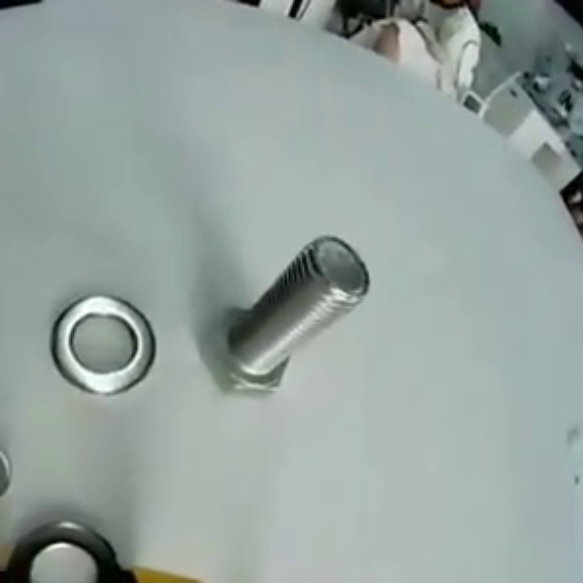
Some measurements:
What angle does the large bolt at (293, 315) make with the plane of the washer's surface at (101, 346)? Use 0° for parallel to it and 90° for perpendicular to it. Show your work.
Ends: right (354, 252); left (227, 376)
Axis, left to right (right, down, forward): [0.51, -0.52, -0.68]
Other normal: [0.50, -0.47, -0.73]
Result: 86 degrees
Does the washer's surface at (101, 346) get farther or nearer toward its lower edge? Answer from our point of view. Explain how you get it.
Normal (right, down, forward): [0.50, -0.47, -0.73]
Result: nearer
